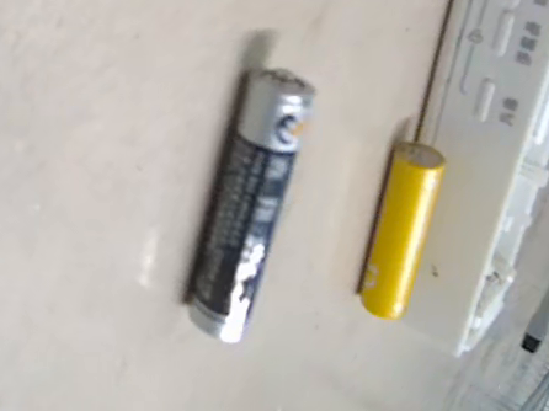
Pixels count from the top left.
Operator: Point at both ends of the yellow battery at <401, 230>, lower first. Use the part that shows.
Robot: <381, 318> and <421, 144>
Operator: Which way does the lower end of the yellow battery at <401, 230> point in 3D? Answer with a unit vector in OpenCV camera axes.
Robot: [-0.17, 0.82, 0.54]
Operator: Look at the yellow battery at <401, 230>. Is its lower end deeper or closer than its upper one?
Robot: deeper
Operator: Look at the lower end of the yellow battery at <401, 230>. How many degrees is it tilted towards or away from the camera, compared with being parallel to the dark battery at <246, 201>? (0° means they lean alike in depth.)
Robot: 11° away
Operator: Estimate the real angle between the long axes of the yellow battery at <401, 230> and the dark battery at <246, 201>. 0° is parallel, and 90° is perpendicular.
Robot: 11°
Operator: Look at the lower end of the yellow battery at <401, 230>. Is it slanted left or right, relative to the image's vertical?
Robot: left
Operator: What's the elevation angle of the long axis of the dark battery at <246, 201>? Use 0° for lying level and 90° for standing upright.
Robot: 1°
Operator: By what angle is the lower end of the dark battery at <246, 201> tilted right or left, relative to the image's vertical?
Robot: 15° left
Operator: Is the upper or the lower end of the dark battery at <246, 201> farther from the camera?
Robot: lower
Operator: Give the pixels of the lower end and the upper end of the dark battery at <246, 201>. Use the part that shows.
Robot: <210, 336> and <281, 70>
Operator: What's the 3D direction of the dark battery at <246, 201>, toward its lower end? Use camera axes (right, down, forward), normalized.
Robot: [-0.28, 0.88, 0.39]
